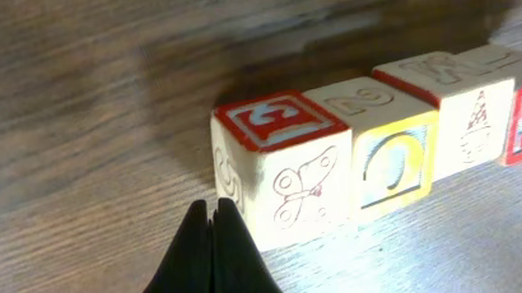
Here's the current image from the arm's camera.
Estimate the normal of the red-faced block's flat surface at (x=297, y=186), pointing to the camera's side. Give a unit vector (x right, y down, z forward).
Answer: (0.42, 0.46, -0.78)
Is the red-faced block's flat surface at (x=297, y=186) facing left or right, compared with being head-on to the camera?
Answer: Right
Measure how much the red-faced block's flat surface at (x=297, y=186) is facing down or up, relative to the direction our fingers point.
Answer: Up by 7°
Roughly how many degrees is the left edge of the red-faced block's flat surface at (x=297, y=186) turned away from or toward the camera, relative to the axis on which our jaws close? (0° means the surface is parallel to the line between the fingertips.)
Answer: Toward by 19°
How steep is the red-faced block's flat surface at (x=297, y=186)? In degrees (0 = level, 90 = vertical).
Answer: 2°
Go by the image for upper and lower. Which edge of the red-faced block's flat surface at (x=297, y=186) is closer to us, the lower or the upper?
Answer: Upper
